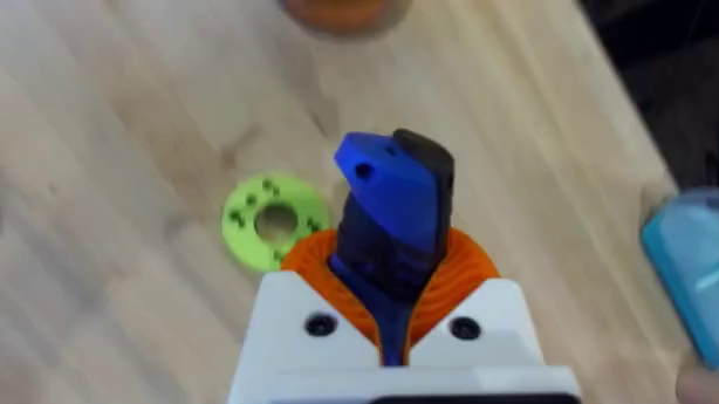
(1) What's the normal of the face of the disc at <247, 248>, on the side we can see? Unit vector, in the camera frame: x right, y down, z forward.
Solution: [0.22, 0.00, -0.97]
